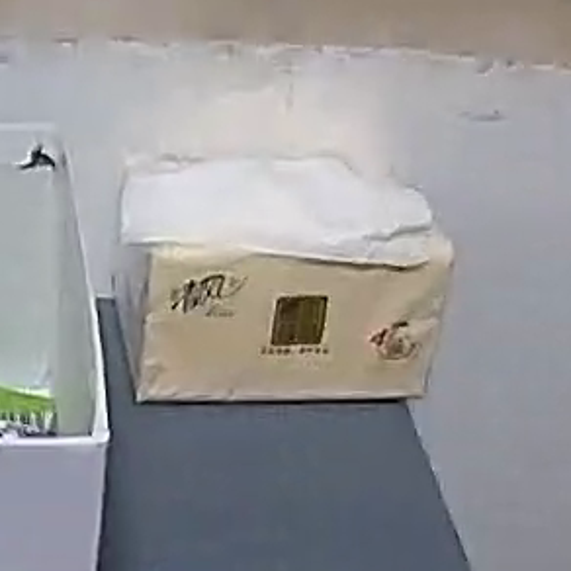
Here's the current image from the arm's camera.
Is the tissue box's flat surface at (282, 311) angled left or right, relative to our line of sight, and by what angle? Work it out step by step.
Normal (right, down, forward): (0.23, 0.51, -0.83)
Result: Right by 16°.

